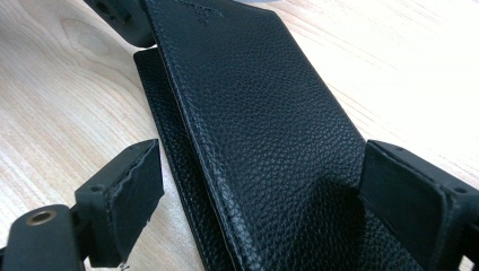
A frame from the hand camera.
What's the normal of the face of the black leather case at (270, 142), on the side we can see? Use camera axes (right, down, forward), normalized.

(0.32, -0.49, -0.81)

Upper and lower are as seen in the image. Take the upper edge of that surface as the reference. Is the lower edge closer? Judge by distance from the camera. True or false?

True

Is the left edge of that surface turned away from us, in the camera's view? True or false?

False

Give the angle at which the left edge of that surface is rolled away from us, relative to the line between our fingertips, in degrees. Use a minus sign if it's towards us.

-18

